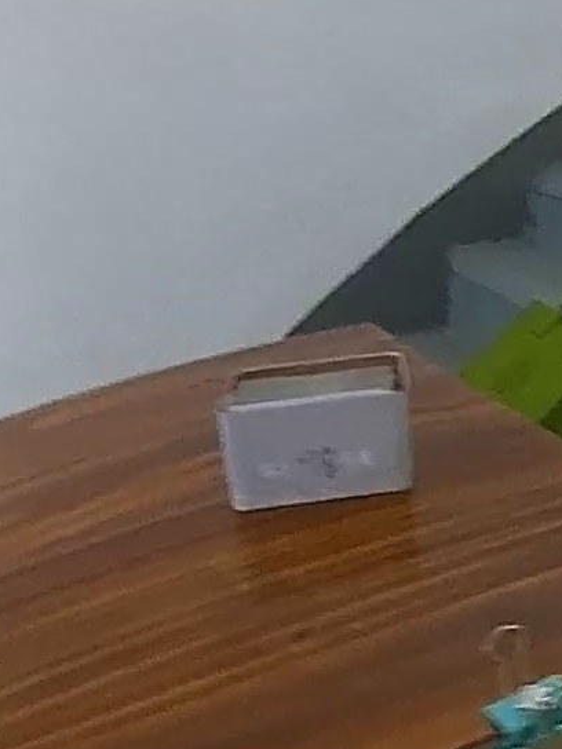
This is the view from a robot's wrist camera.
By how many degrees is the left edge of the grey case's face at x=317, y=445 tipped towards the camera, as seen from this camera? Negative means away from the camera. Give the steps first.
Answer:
Normal (right, down, forward): x=-0.08, y=0.24, z=-0.97
Result: -2
